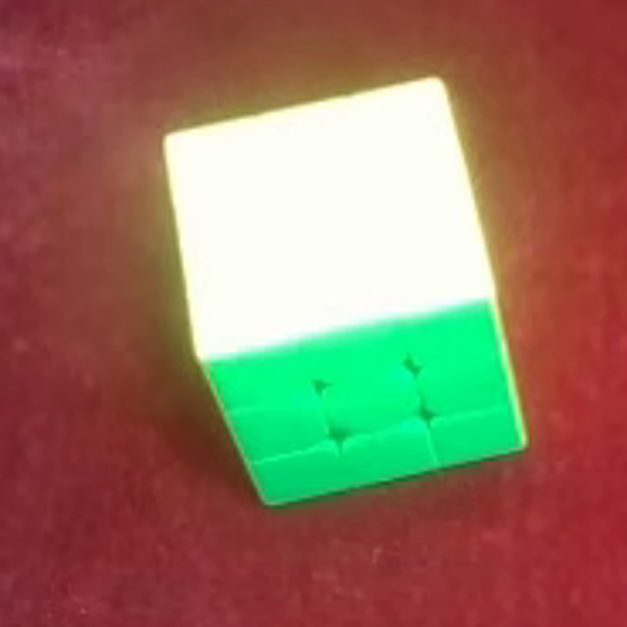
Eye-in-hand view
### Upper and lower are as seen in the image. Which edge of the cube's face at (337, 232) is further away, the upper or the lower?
the upper edge

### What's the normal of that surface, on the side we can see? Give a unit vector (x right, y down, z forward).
(-0.18, -0.59, -0.78)

